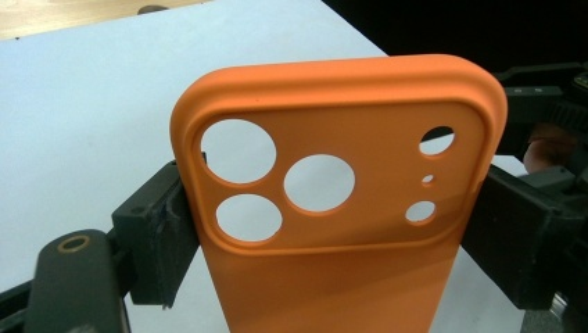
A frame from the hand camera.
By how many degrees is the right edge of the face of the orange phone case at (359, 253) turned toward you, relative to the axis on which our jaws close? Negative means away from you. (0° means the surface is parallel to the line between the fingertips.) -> 0
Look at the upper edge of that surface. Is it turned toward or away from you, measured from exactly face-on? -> Toward.
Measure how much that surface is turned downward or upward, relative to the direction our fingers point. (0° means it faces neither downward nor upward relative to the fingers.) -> 11 deg down.
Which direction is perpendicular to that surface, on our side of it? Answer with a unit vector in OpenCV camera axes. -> (0.00, 0.47, -0.88)
